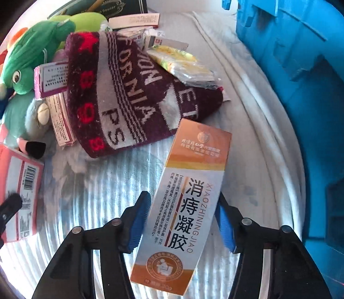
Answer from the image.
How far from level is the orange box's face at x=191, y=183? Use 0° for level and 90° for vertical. 4 deg
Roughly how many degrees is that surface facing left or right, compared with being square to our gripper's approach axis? 1 deg right
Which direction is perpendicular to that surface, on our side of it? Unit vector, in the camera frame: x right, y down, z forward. x=-0.04, y=-0.31, z=-0.95
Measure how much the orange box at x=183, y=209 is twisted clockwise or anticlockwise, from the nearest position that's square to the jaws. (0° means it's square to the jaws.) 17 deg clockwise
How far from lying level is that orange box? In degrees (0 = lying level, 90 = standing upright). 1 deg
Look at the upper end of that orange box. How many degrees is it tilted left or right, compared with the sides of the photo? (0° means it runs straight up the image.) 15 deg right
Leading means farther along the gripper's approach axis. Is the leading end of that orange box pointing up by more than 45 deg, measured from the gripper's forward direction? Yep
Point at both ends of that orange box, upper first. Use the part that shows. x=204, y=124 and x=159, y=291
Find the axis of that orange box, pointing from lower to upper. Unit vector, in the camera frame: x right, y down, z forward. x=0.27, y=-0.91, z=0.33
